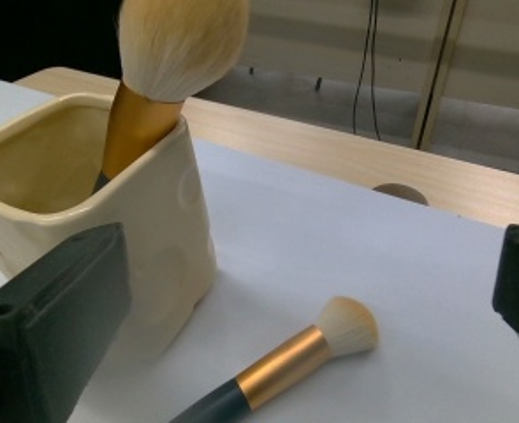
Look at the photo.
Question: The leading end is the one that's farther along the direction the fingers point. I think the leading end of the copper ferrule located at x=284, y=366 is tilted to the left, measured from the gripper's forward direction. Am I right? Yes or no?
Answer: No.

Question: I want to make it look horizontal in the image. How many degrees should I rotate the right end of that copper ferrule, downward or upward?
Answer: Turn it down by 34°.

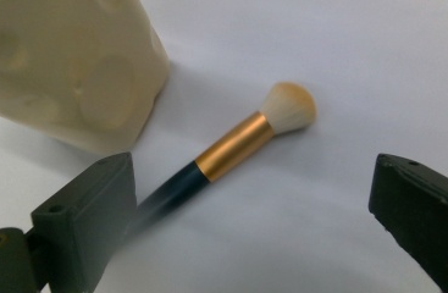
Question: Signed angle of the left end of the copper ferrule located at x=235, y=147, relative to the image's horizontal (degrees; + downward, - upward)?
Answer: 38

